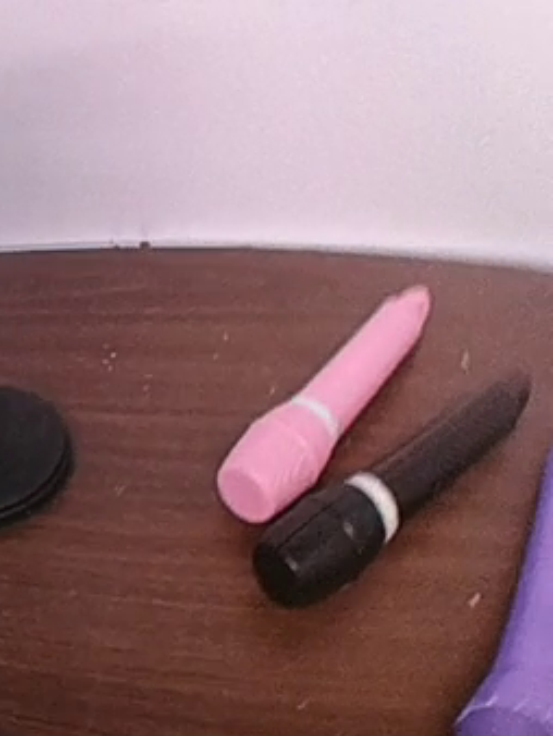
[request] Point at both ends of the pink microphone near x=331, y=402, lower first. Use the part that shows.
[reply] x=230, y=508 and x=427, y=290
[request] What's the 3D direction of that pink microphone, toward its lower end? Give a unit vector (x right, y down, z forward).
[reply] (-0.51, 0.47, -0.72)
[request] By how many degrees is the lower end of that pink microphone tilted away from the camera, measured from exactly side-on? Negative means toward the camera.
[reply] -50
